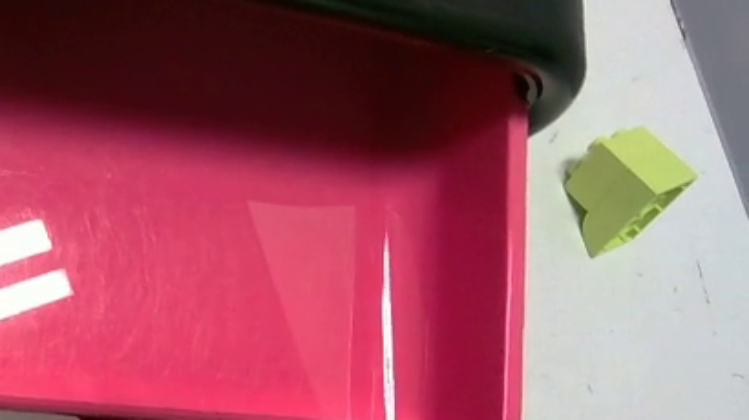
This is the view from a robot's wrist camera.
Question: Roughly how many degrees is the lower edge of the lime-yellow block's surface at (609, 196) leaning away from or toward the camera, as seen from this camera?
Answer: Away by 17 degrees

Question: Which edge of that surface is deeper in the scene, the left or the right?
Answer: Left

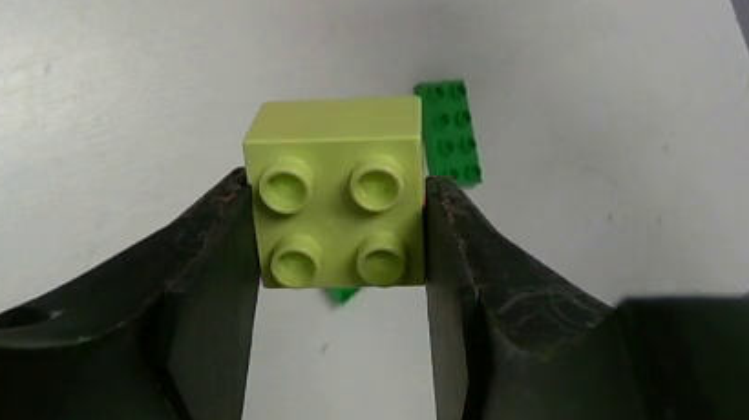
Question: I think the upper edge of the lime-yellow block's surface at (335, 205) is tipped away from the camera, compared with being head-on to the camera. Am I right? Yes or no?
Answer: No

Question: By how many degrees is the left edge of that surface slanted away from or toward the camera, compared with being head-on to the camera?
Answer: Away by 5 degrees

